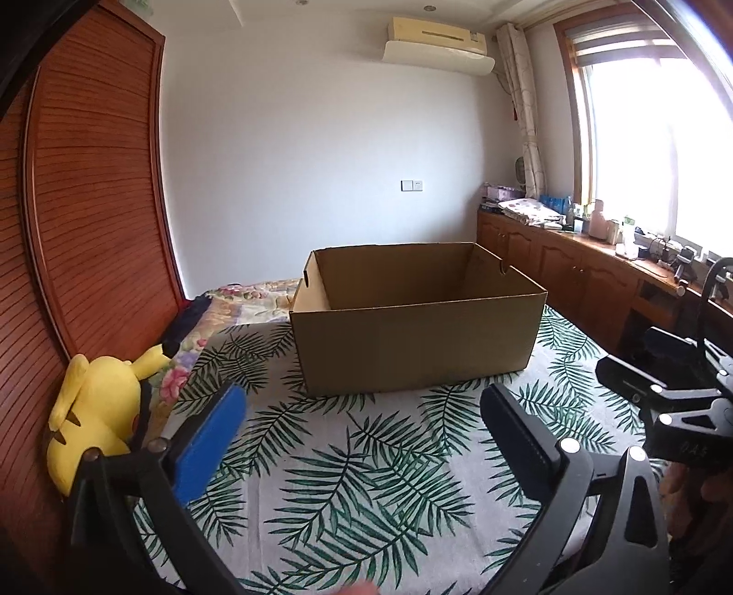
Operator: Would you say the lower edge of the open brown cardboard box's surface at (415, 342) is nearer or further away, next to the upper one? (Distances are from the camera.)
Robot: further away
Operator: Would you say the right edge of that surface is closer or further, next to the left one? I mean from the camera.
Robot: further
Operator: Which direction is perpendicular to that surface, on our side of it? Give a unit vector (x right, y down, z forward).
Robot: (0.09, 0.46, -0.88)
